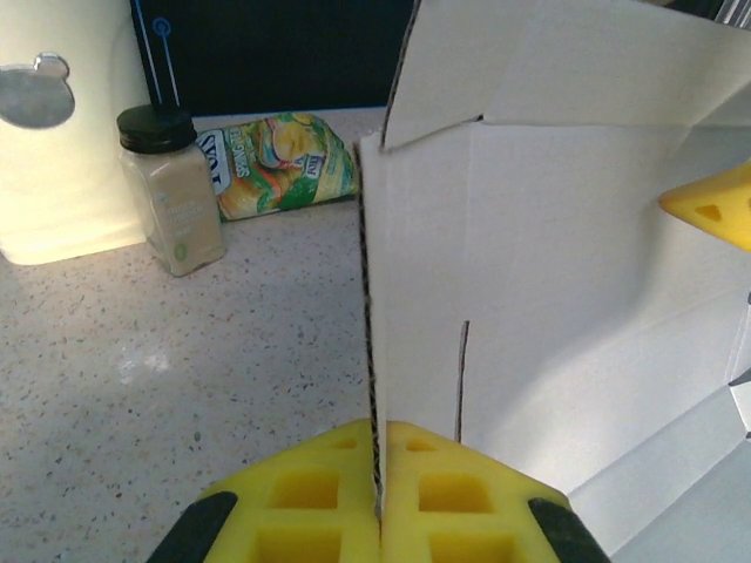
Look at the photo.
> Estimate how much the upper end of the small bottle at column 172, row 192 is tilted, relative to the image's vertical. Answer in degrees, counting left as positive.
15
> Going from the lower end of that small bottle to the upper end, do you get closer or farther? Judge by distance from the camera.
Closer.
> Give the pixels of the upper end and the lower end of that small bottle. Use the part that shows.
column 149, row 104 and column 194, row 272
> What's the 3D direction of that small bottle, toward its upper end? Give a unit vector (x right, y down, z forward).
[0.03, -0.78, -0.63]
